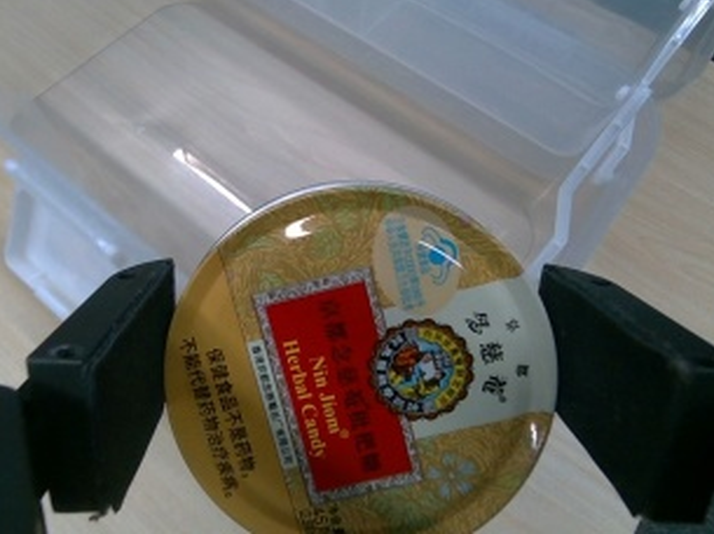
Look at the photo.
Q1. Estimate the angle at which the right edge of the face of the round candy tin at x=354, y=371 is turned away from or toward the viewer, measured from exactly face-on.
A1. away from the viewer by 5 deg

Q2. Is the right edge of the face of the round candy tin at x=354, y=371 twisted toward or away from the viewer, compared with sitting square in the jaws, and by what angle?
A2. toward the viewer by 2 deg

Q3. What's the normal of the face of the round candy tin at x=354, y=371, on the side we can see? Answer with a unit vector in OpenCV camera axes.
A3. [0.08, 0.00, -1.00]

